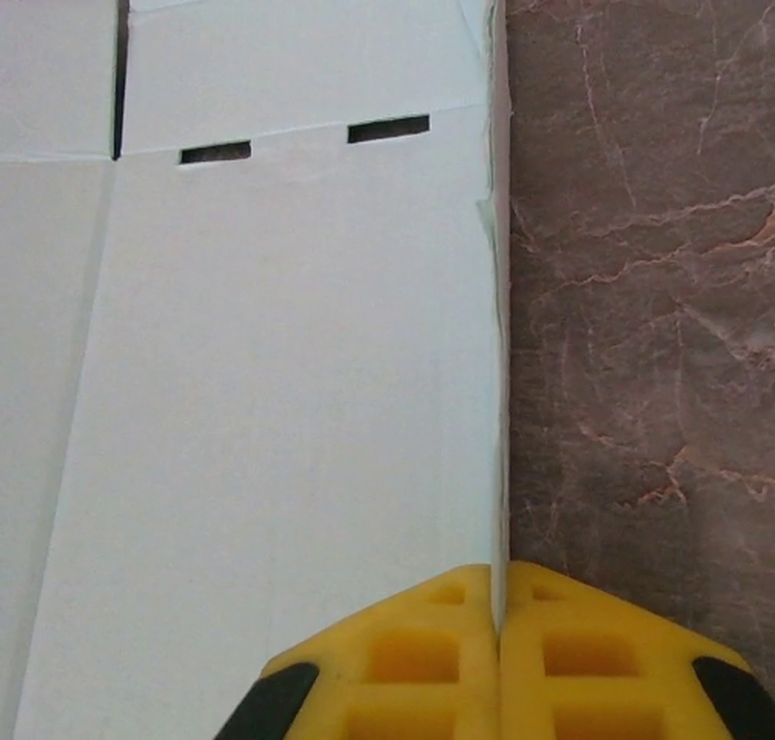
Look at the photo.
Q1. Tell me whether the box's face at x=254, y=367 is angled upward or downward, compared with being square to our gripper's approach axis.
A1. up

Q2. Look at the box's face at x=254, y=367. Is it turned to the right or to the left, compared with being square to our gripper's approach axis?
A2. left

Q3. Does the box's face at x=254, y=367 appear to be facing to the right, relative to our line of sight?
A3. no

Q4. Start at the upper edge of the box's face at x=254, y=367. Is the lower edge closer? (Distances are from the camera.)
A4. yes

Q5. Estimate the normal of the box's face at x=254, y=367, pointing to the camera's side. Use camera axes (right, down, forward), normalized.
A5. [-0.35, -0.24, -0.91]

